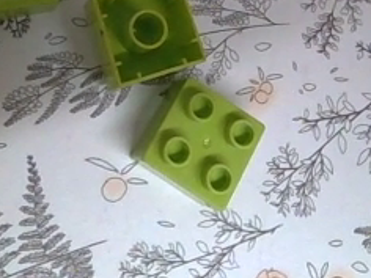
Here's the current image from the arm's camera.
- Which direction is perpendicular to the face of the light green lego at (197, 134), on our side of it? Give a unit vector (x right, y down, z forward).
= (0.26, 0.03, -0.97)
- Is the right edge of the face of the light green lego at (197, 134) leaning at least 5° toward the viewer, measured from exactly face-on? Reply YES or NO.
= NO
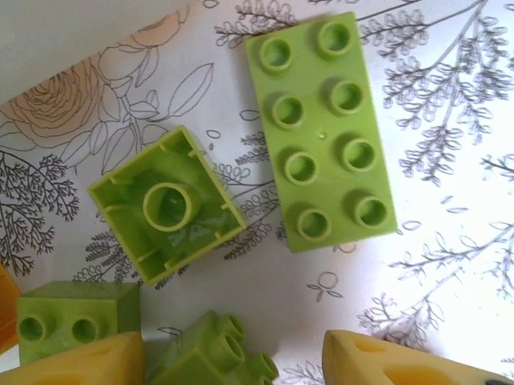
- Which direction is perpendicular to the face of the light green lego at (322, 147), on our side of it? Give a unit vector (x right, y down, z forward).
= (-0.03, 0.01, -1.00)
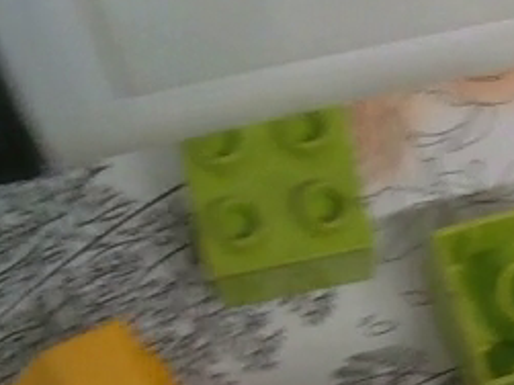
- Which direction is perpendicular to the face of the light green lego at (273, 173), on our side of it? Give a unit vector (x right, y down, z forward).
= (-0.09, -0.37, -0.92)
